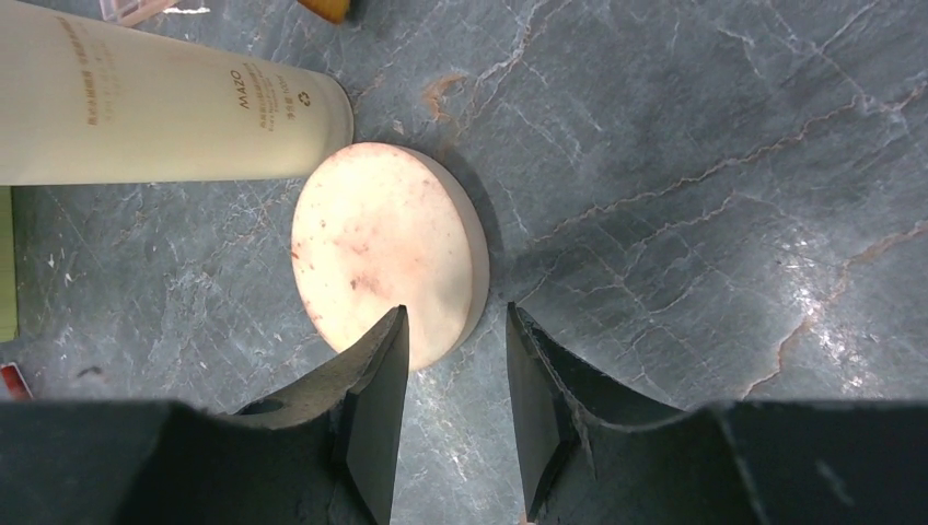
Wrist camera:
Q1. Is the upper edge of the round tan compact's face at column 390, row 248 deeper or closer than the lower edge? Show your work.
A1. Normal (right, down, forward): (-0.49, 0.17, -0.85)
Result: closer

